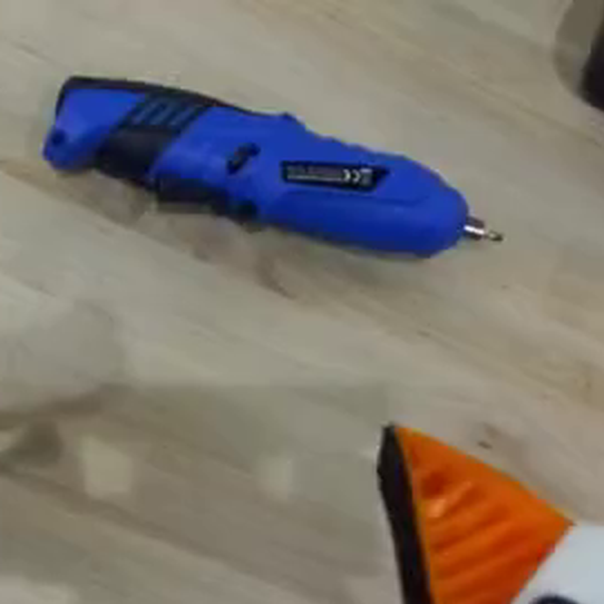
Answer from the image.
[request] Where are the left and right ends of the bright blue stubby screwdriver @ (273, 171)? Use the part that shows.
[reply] (54, 104) and (499, 240)
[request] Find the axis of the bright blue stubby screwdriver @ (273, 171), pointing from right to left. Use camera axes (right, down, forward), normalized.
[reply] [-0.94, -0.29, -0.21]
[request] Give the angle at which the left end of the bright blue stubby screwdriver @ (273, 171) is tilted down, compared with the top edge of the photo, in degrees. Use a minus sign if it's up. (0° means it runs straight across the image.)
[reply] -17
